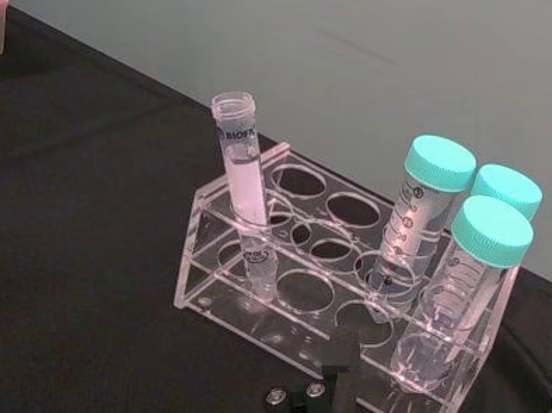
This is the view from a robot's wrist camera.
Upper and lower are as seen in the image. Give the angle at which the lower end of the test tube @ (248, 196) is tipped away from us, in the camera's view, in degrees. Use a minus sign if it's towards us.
31
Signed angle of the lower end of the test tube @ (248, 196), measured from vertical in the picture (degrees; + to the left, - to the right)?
-9
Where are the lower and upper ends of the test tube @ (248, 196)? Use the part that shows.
(266, 301) and (231, 92)
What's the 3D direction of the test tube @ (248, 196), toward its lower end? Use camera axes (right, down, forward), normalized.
x=0.13, y=0.84, z=0.53
